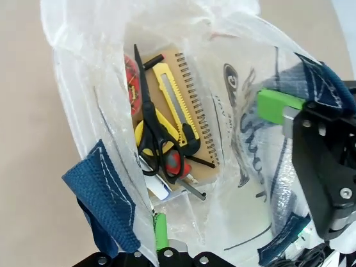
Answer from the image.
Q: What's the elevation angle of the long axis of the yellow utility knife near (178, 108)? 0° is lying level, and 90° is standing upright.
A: 4 degrees.
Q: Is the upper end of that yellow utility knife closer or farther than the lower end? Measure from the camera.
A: Closer.
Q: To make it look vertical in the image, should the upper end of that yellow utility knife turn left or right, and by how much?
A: Turn it right by 21 degrees.
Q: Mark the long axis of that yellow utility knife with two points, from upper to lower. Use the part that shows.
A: (160, 62) and (195, 154)
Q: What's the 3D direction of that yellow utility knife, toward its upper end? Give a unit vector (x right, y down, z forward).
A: [-0.34, -0.90, -0.28]
